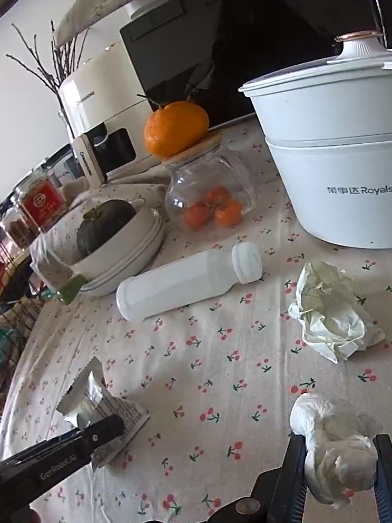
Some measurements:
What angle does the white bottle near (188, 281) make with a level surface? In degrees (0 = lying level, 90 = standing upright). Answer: 1 degree
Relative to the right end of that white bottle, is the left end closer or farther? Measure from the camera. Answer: farther
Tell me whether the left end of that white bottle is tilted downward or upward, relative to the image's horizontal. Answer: down
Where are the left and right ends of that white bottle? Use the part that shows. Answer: (118, 308) and (261, 258)
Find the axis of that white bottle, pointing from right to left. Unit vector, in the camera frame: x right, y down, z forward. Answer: (-0.86, 0.28, 0.43)
